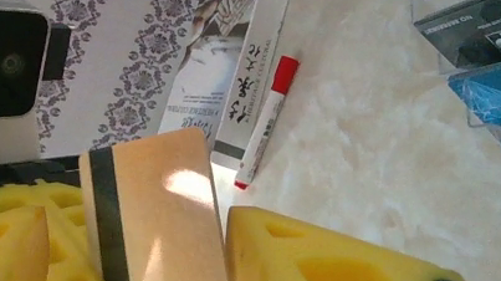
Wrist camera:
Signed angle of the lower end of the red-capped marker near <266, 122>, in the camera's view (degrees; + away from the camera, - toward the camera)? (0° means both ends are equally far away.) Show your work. Ends: lower <239, 188>; upper <292, 56>
Axis, upper to lower (right, down, forward): (-0.38, 0.92, 0.08)
Result: 2
